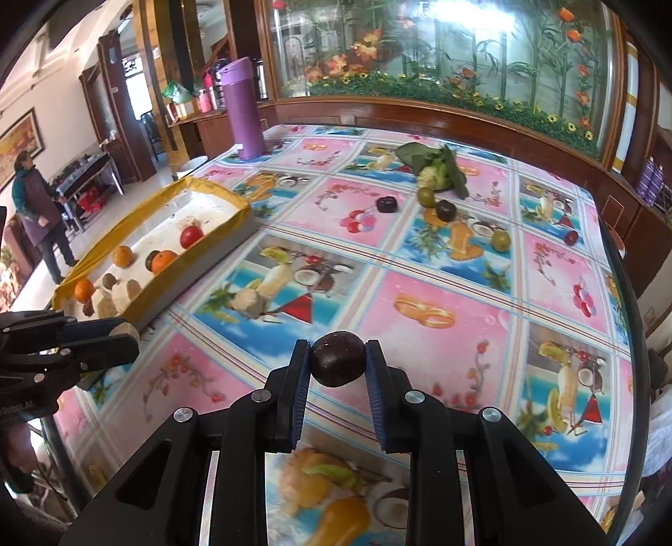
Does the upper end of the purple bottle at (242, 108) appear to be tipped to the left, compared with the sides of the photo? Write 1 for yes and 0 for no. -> 1
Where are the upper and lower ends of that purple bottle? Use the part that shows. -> (234, 59) and (252, 158)
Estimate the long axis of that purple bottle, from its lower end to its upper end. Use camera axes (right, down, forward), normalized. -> (-0.06, -0.70, -0.71)
